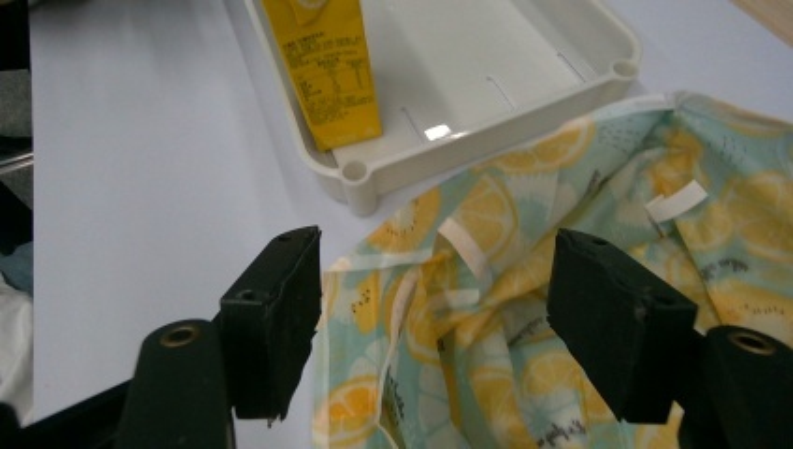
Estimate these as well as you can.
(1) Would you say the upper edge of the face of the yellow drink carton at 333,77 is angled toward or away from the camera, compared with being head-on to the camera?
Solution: toward the camera
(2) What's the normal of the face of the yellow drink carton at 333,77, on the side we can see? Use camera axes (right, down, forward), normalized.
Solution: [0.28, 0.82, -0.51]
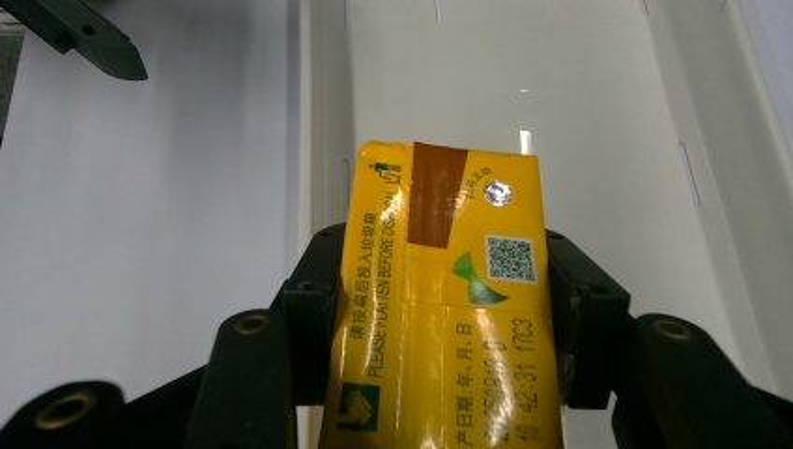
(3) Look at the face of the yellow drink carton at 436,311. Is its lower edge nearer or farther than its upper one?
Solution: nearer
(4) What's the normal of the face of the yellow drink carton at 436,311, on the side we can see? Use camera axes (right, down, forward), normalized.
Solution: [0.01, -0.35, -0.94]
